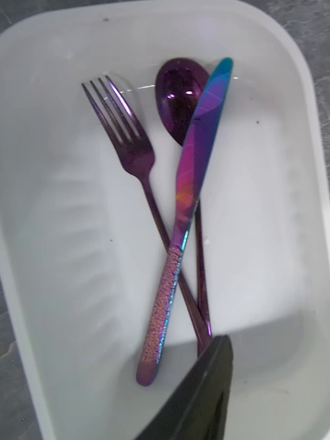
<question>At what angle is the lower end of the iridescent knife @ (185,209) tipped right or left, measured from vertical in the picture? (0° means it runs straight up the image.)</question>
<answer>13 degrees left.</answer>
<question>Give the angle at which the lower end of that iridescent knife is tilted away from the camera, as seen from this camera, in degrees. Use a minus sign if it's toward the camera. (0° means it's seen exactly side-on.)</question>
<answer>20</answer>
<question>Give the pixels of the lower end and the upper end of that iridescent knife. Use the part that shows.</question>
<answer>(145,385) and (220,54)</answer>
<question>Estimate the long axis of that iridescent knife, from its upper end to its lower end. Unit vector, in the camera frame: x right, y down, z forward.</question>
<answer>(-0.18, 0.93, 0.31)</answer>
